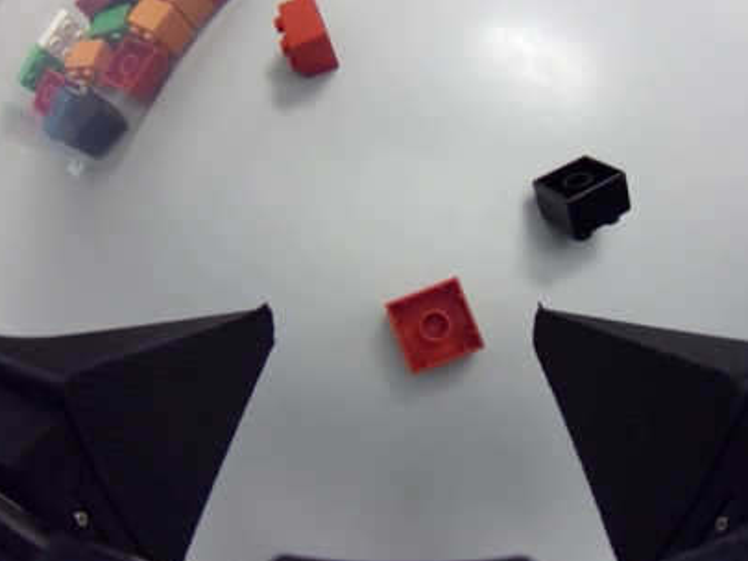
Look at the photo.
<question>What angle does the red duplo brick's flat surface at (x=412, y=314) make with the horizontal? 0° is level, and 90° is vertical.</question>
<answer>6 degrees</answer>
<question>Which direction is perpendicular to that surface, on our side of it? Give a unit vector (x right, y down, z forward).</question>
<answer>(-0.10, -0.14, -0.99)</answer>
